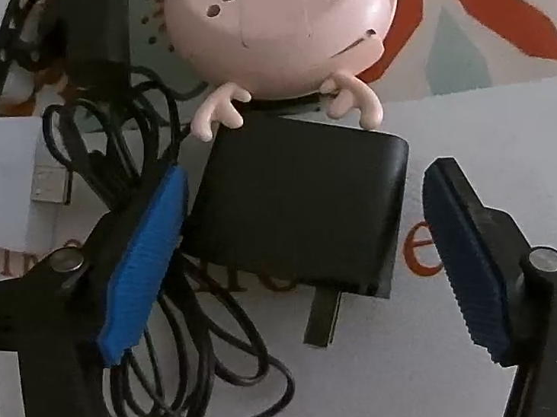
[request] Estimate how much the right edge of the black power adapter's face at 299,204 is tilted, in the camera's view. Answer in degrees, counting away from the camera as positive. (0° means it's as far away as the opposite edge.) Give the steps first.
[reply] Normal (right, down, forward): (-0.14, -0.20, -0.97)
Result: -6
